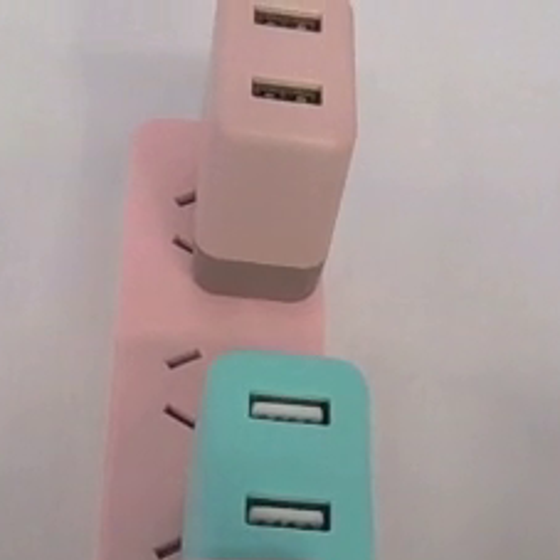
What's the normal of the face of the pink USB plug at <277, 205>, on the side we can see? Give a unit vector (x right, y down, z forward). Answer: [-0.01, 0.66, -0.75]
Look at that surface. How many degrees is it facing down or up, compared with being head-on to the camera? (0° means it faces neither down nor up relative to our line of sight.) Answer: Down by 38°
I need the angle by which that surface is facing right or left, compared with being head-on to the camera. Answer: Left by 1°
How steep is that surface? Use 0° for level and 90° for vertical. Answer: 80°
